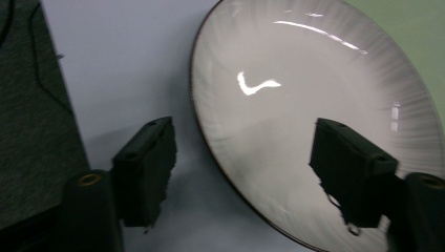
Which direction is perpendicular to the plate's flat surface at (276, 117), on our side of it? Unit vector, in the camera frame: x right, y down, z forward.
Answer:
[0.29, -0.32, -0.90]
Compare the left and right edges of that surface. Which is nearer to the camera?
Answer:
Left.
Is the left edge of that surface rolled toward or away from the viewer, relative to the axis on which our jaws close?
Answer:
Toward.
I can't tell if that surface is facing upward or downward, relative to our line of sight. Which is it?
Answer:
Up.
